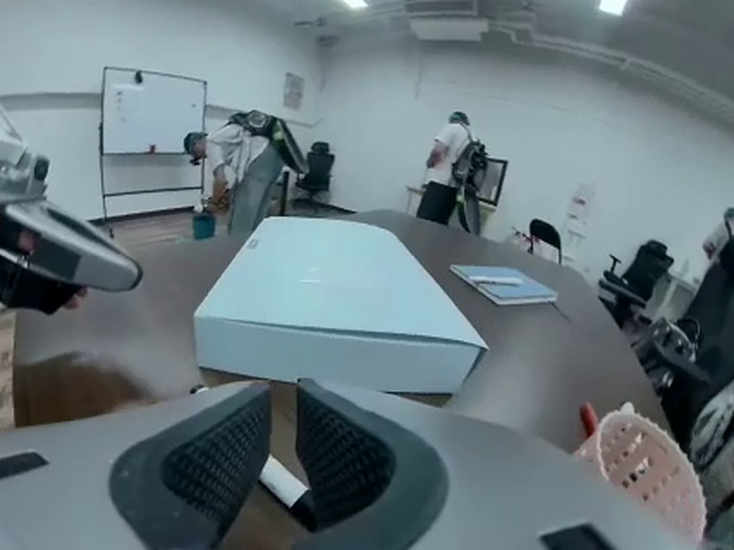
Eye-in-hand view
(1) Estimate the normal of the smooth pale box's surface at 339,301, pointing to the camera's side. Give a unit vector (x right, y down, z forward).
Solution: x=0.21, y=-0.89, z=-0.41
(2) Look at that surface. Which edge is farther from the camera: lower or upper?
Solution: upper
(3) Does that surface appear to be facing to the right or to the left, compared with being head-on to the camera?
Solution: right
